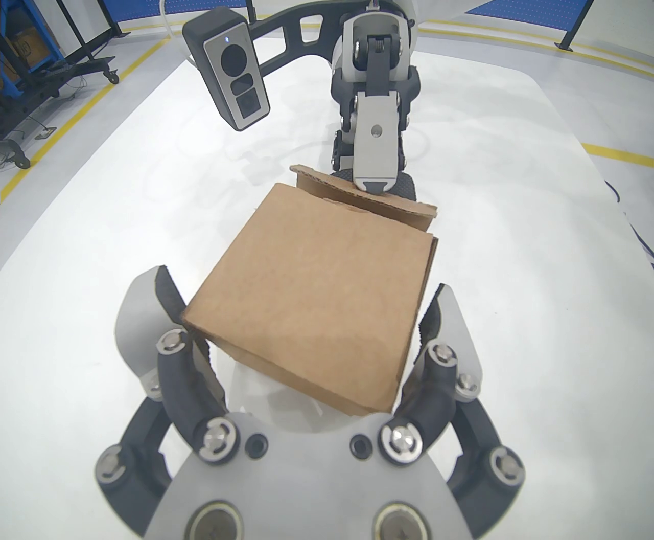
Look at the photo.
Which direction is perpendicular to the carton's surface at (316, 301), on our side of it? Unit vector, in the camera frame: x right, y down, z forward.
x=0.11, y=-0.41, z=-0.90
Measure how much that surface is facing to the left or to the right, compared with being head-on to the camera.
4 deg right.
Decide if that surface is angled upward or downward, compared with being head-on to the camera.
Up.
